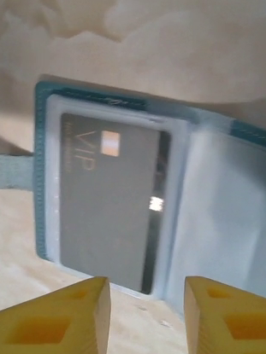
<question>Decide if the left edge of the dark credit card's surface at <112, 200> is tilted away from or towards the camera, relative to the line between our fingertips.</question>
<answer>away</answer>
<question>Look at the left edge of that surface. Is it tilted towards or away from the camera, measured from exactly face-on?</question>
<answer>away</answer>
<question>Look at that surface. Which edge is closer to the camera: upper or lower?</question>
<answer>upper</answer>
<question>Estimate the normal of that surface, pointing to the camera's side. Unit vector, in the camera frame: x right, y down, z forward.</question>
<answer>x=-0.41, y=0.30, z=-0.86</answer>
